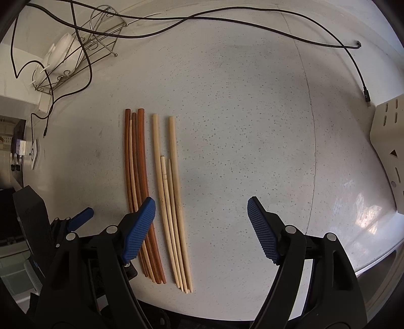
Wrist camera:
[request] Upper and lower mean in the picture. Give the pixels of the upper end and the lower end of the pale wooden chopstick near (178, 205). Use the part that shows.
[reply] (171, 116) and (191, 292)
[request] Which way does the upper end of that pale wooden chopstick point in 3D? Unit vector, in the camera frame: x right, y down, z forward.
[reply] [-0.08, -1.00, -0.01]
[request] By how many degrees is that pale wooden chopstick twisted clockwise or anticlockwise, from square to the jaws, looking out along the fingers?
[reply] 5 degrees anticlockwise
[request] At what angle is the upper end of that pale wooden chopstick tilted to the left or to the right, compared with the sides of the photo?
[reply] 6 degrees left
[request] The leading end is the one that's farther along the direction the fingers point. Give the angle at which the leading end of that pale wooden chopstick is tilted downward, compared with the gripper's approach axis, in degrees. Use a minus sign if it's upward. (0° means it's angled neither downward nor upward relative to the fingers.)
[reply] -74
